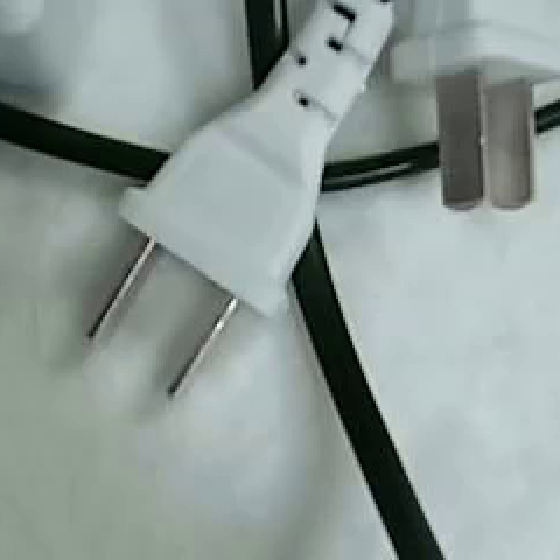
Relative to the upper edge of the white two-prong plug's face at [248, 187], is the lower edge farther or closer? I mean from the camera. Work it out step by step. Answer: Normal (right, down, forward): [-0.03, -0.25, -0.97]
Result: closer
